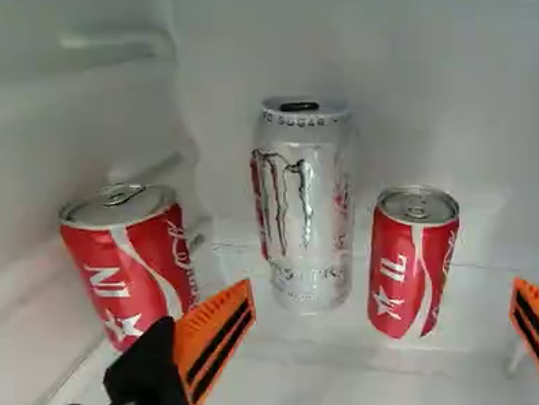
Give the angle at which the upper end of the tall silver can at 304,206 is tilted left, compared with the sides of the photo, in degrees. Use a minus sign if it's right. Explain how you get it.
Ends: upper 296,97; lower 311,313
Result: 4
